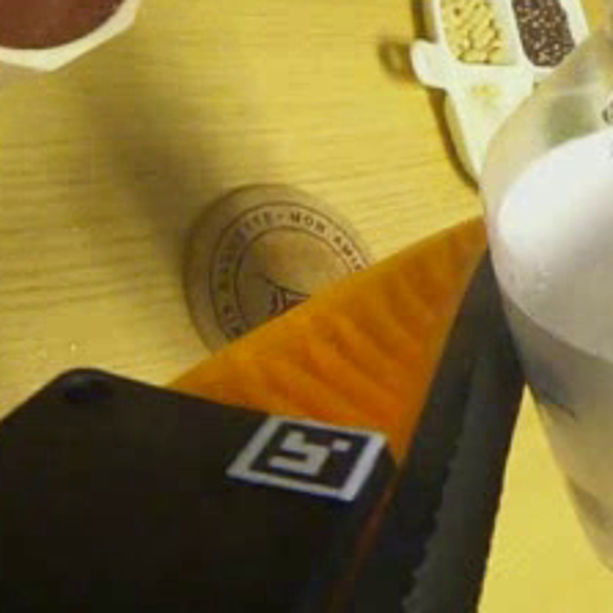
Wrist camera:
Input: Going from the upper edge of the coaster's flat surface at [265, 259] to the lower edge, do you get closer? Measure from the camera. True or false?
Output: True
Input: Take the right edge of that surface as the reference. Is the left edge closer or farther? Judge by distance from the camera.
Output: Closer
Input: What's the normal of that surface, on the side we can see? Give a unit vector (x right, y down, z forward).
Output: x=0.60, y=-0.09, z=-0.79
